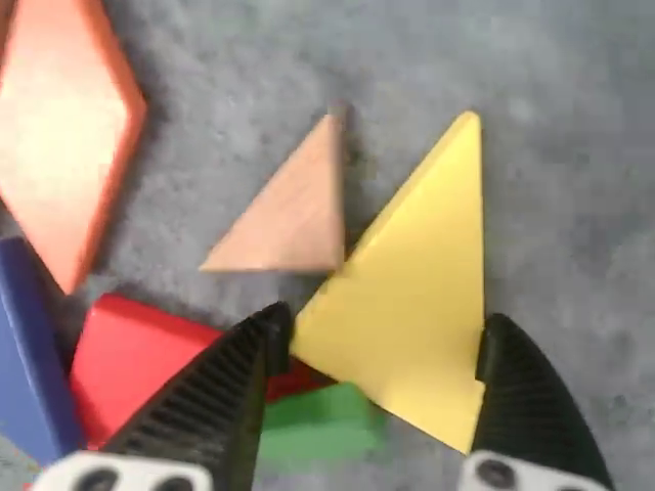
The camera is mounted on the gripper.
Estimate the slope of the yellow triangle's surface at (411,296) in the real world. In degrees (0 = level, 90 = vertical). 3°
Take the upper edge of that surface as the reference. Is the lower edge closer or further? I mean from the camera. Further
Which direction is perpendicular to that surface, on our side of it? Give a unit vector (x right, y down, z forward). x=0.00, y=0.37, z=-0.93
